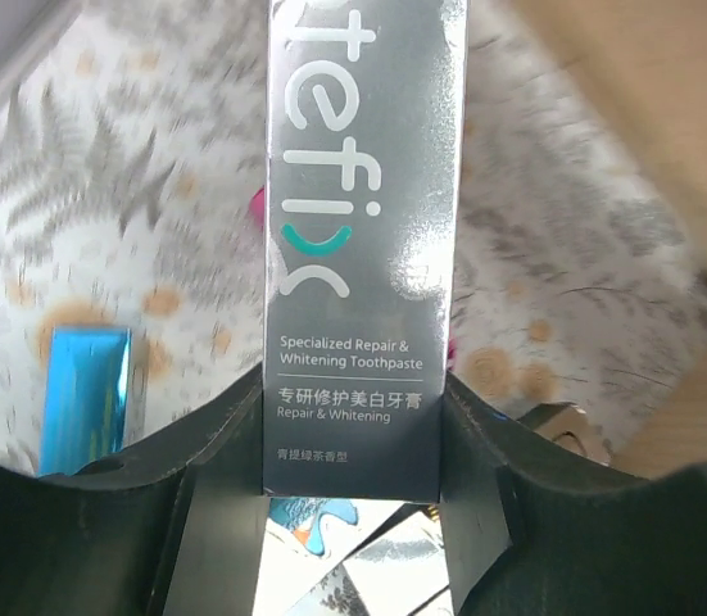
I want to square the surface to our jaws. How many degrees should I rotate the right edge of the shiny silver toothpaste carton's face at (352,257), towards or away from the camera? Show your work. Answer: Normal (right, down, forward): x=-0.02, y=0.08, z=-1.00
Line between the fingertips: x=1.00, y=0.00, z=-0.01
Result: Turn it away from the camera by 1 degree
